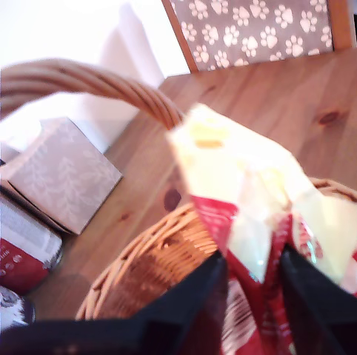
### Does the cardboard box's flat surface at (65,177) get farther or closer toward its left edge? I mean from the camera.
closer

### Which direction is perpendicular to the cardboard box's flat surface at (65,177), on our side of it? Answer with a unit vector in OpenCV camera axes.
(0.73, 0.04, -0.69)

